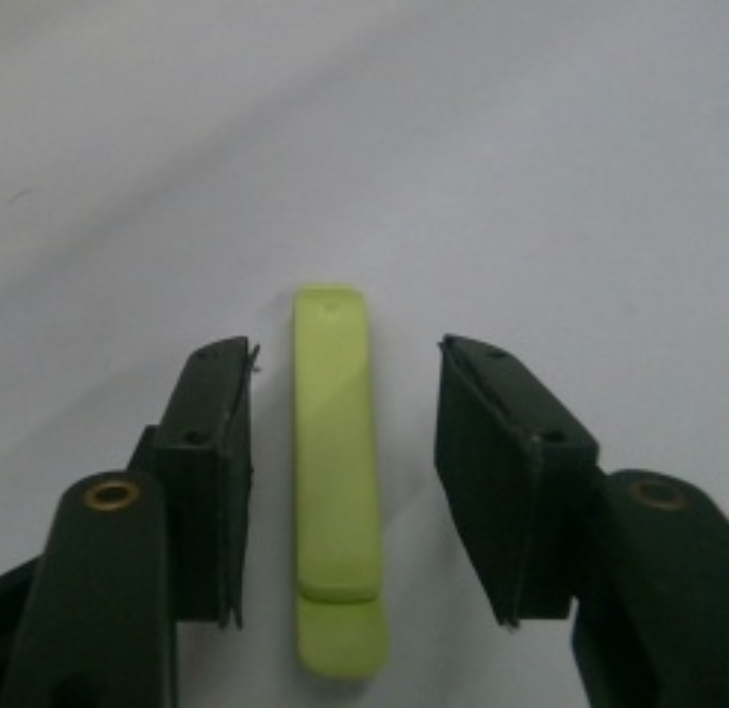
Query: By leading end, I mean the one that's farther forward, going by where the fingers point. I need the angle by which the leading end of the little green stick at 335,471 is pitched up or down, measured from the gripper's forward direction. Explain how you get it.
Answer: Ends: upper 328,283; lower 344,680
Axis, lower to upper (right, down, forward): (-0.06, -0.89, 0.44)
Fingers: (-0.12, -0.30, 0.95)
Result: 46° up
